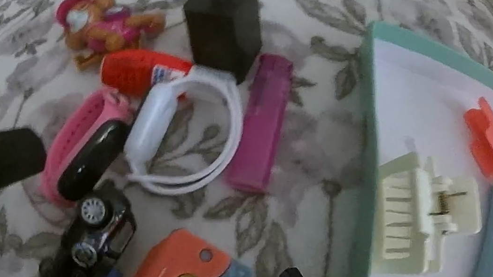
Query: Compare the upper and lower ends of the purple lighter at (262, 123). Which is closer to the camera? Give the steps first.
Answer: Ends: lower (246, 192); upper (276, 54)
Axis, upper to lower (right, down, forward): [-0.22, 0.87, -0.43]
Result: Lower.
